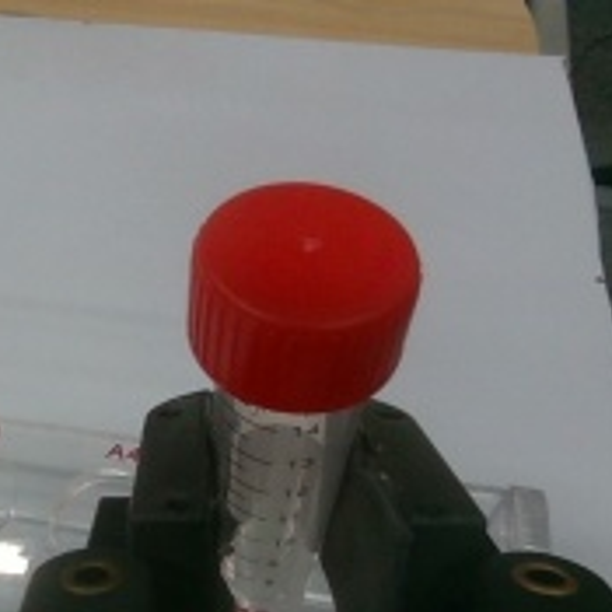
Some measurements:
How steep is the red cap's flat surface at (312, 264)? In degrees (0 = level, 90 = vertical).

4 degrees

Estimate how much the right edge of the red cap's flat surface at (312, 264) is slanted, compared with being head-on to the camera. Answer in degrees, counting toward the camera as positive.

-13

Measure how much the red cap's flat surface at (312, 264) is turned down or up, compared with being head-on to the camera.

Up by 45 degrees

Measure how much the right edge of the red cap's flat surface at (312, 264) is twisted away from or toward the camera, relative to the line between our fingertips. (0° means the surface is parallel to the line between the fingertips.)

Away by 2 degrees

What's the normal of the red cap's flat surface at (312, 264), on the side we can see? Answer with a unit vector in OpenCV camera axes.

[0.16, -0.66, -0.74]

